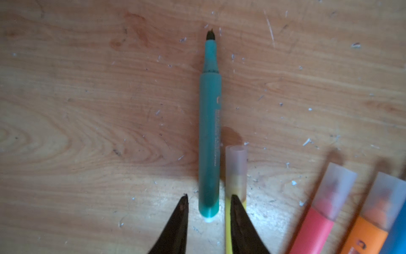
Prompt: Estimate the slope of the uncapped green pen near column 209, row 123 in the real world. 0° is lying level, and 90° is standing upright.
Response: 3°

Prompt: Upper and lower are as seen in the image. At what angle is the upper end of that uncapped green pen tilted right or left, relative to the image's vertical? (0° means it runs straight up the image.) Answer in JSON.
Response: {"direction": "none", "degrees": 0}

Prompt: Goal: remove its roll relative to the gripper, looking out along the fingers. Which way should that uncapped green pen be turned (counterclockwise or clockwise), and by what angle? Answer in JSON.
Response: {"turn": "none", "degrees": 0}

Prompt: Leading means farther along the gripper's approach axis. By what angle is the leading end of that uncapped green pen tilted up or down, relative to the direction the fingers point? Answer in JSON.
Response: {"direction": "up", "degrees": 67}

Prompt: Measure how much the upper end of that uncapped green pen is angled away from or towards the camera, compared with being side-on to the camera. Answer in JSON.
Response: {"direction": "towards", "degrees": 6}

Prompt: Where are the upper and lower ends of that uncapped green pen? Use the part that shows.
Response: column 210, row 30 and column 209, row 218

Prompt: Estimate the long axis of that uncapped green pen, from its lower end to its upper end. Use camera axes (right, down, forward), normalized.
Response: x=0.00, y=-1.00, z=-0.10

